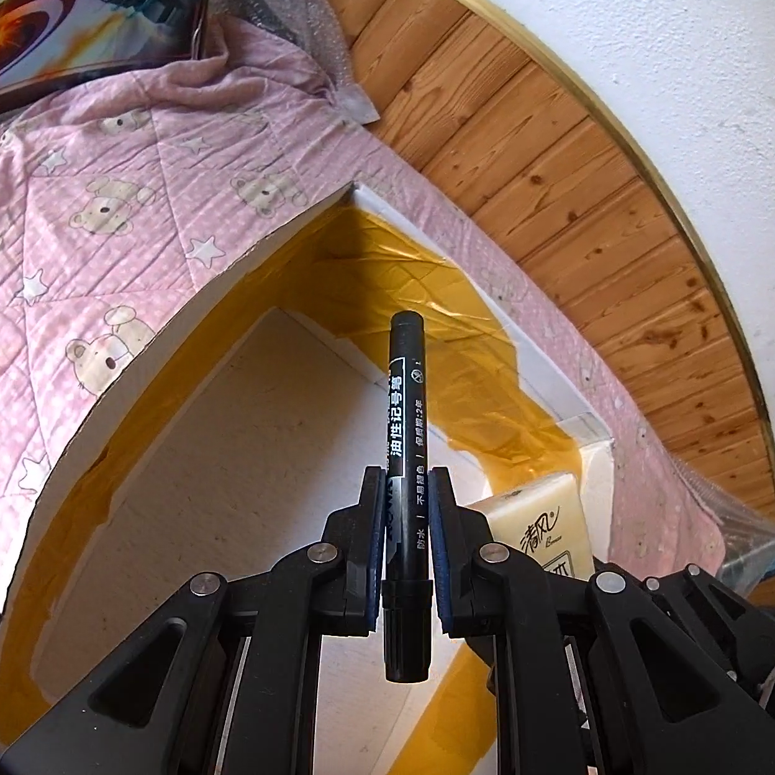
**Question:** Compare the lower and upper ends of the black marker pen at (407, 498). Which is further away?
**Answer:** the upper end

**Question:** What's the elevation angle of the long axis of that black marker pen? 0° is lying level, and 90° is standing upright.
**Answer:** 4°

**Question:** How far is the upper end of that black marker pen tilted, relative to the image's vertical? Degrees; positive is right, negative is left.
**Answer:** 1

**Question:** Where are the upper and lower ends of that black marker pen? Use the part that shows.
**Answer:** (409, 310) and (404, 683)

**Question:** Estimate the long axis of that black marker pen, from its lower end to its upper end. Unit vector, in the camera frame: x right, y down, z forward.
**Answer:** x=0.04, y=-0.87, z=0.49

